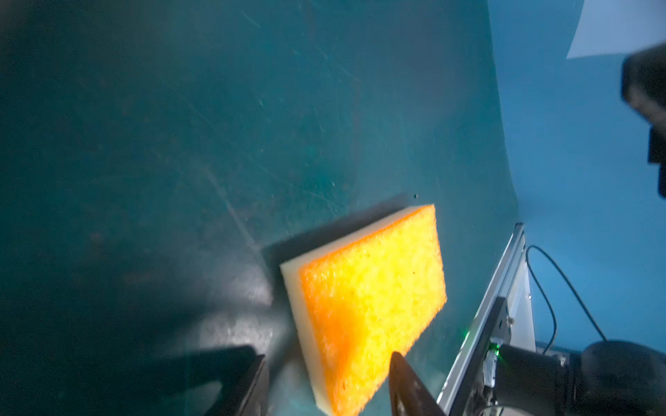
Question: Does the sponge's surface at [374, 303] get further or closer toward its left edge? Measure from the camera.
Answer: closer

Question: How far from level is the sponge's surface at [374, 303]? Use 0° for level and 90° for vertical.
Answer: 2°

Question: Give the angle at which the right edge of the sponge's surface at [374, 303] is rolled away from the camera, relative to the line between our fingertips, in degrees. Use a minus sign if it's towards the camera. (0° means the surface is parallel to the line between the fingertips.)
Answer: 39

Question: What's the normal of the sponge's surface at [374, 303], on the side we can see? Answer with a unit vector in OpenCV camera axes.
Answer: x=0.65, y=-0.09, z=-0.75

